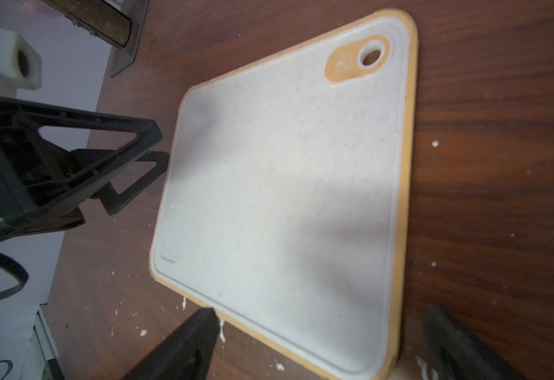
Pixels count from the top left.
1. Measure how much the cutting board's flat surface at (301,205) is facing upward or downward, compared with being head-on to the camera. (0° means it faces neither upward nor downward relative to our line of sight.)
8° upward
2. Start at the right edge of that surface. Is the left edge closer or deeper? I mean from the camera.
Deeper
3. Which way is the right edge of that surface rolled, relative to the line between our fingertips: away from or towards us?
Towards us
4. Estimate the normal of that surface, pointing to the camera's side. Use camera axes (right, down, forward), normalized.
(-0.64, -0.17, -0.75)
